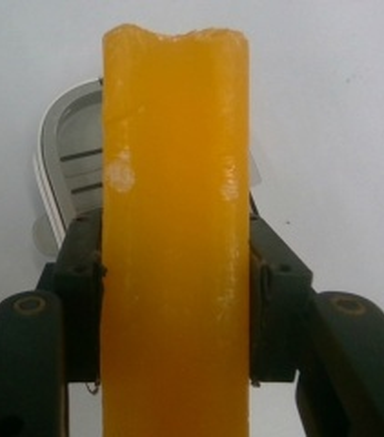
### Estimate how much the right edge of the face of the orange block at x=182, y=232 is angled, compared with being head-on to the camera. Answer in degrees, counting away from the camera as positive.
4

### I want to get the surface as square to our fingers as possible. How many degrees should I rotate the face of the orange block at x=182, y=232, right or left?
Turn it 4° right

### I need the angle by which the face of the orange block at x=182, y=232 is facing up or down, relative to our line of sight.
0°

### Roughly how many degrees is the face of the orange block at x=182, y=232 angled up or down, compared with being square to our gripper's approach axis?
20° up

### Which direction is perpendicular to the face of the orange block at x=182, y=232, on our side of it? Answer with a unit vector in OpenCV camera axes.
(0.09, -0.03, -1.00)

